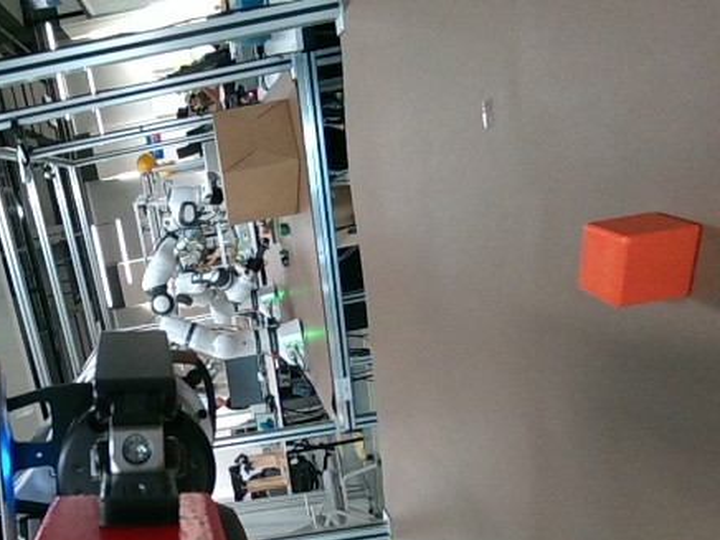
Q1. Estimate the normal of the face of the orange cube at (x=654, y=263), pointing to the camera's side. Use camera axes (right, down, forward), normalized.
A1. (0.12, 0.28, -0.95)

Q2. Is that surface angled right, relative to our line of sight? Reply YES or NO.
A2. YES

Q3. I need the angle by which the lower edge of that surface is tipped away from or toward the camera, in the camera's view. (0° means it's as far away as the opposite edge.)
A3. 19 degrees away.

